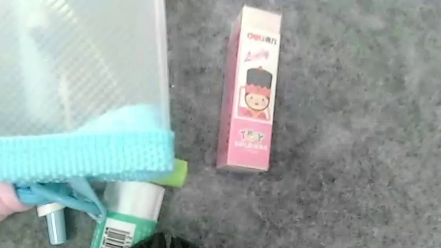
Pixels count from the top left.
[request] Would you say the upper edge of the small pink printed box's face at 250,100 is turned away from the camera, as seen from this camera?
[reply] Yes.
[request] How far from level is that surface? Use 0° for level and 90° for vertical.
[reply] 1°.
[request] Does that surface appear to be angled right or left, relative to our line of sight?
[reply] Right.
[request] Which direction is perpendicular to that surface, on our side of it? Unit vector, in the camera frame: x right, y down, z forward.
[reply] (0.28, -0.21, -0.94)
